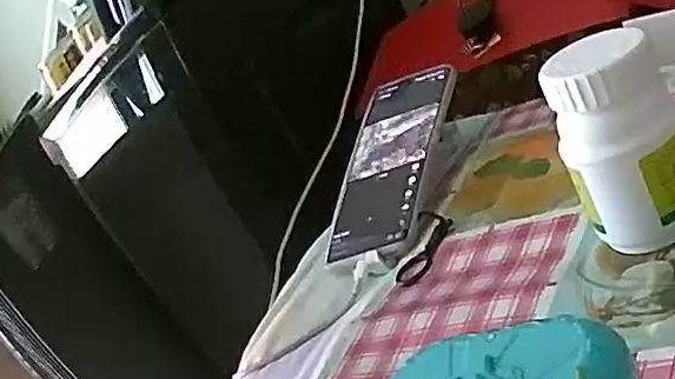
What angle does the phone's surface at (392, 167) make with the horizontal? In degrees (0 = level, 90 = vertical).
23°
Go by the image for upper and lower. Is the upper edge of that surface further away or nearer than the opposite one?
further away
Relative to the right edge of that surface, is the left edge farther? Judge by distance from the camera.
yep
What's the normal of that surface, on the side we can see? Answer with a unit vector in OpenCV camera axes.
(-0.60, -0.54, -0.59)
